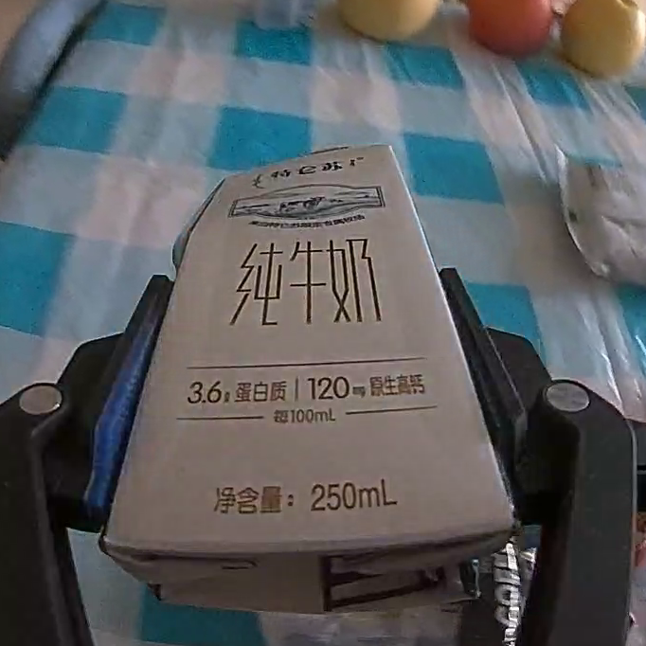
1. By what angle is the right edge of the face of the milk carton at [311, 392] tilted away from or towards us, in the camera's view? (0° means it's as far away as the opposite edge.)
Towards by 6°
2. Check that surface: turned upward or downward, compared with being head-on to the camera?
Up
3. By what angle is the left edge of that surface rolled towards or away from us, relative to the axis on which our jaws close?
Away by 6°
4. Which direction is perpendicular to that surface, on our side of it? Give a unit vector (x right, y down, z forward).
x=-0.07, y=-0.75, z=-0.66
